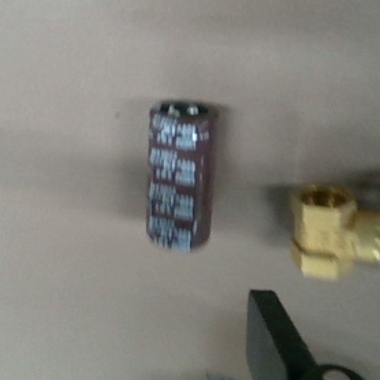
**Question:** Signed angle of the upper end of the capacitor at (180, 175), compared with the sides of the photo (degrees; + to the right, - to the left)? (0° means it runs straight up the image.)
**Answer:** 2

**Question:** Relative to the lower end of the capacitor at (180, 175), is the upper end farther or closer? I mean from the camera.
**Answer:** closer

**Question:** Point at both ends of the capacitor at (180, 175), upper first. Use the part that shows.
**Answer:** (183, 102) and (177, 250)

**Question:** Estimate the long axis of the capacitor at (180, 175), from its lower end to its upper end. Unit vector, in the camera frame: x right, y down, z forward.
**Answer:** (0.05, -0.90, -0.43)

